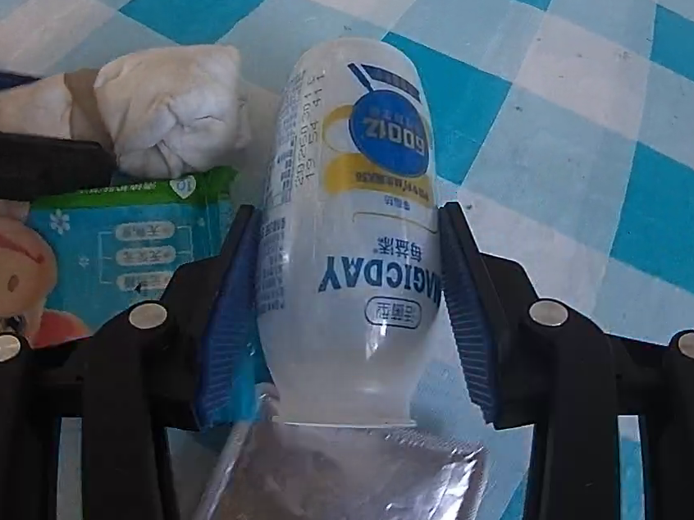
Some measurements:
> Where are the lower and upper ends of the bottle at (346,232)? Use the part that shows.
(336,425) and (356,38)
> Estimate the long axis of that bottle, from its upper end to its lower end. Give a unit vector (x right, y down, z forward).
x=-0.05, y=0.96, z=-0.28
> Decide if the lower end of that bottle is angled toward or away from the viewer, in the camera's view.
Toward
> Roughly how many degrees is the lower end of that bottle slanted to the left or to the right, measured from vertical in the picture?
Left by 3°
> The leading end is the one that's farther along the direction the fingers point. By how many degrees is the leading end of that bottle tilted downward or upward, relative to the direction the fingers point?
Up by 40°
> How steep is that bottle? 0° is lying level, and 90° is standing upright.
7°
